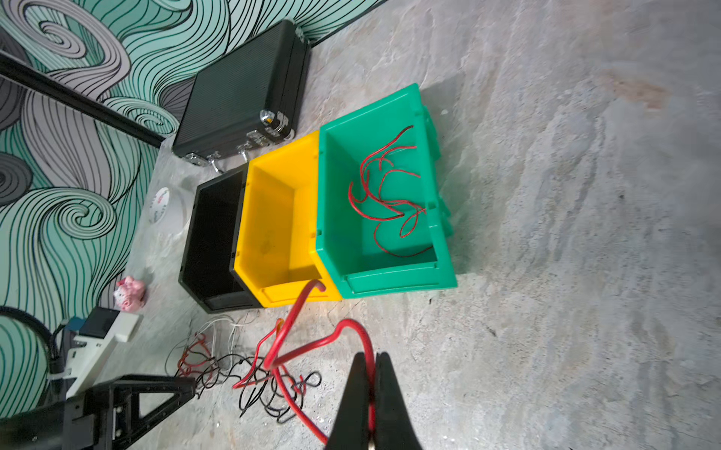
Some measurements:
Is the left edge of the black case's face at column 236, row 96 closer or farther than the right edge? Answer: Farther.
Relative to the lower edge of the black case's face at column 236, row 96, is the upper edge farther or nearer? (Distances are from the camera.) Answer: Farther.
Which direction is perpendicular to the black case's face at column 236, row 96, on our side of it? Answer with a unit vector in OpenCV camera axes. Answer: x=-0.50, y=-0.28, z=-0.82
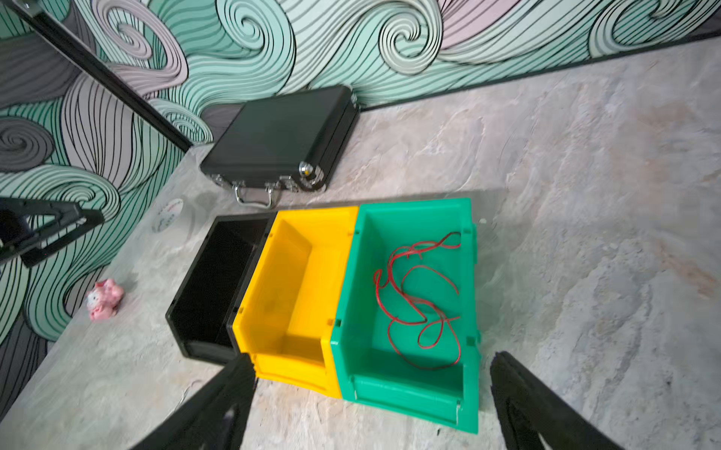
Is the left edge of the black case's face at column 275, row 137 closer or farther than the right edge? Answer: Farther.
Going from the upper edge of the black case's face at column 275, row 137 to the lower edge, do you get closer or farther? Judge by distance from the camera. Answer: Closer.
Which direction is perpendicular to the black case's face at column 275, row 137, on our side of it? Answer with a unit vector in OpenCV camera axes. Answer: x=-0.39, y=-0.49, z=-0.78
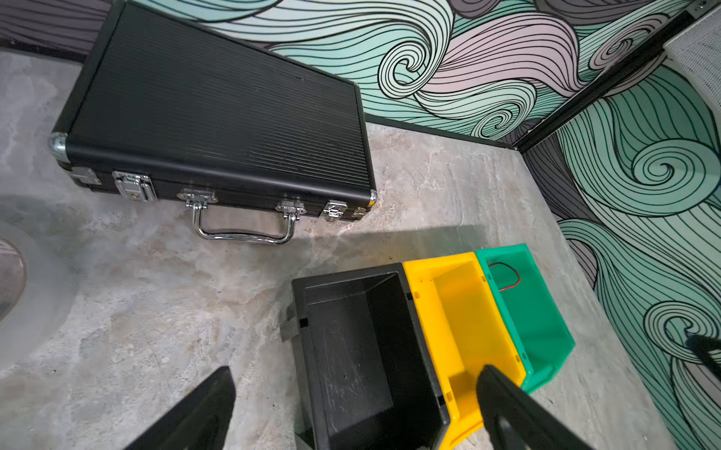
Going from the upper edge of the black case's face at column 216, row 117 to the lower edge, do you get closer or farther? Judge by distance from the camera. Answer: Closer.
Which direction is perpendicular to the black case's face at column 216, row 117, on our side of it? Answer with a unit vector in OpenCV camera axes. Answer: x=0.43, y=-0.43, z=-0.79
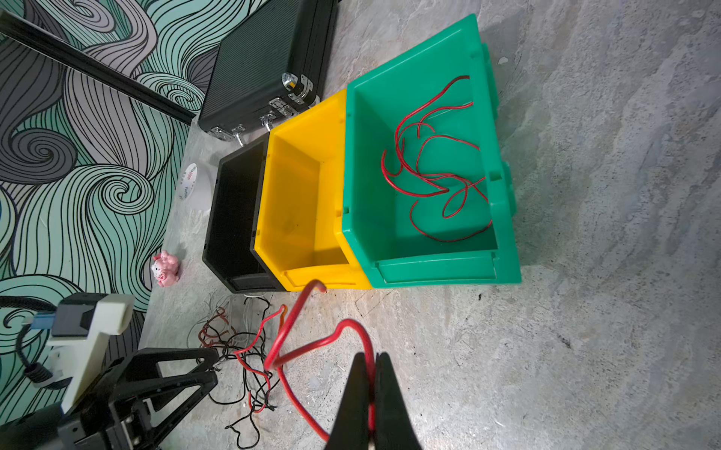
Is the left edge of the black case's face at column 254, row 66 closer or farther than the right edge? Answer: Farther.
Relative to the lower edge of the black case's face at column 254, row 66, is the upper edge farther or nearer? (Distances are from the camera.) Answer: Farther.
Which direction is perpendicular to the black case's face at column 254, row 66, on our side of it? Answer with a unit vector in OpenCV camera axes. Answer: x=-0.59, y=-0.22, z=-0.78
